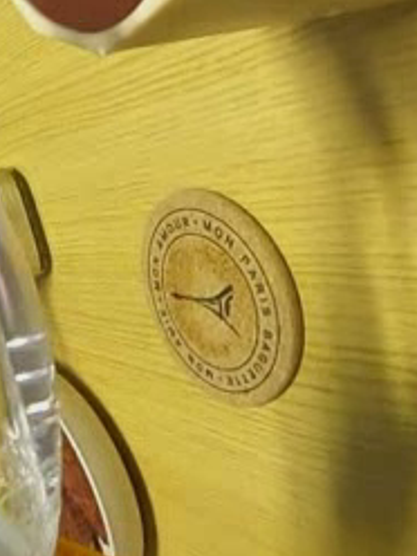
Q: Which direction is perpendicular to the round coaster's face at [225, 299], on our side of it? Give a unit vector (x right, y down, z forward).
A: x=-0.81, y=0.30, z=-0.51
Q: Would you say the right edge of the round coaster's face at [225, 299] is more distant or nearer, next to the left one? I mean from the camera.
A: Nearer
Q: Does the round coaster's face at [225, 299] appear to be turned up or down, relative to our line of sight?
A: Down
